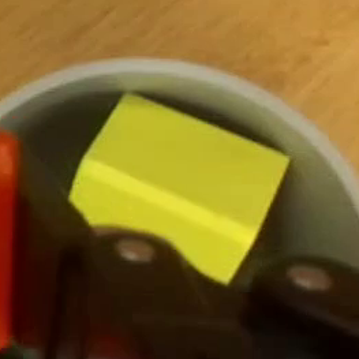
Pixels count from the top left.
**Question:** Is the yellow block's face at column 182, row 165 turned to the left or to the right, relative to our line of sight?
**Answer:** To the right.

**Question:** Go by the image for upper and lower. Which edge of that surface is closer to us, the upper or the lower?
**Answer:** The lower edge.

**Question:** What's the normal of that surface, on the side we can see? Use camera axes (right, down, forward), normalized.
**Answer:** [0.31, -0.65, -0.69]

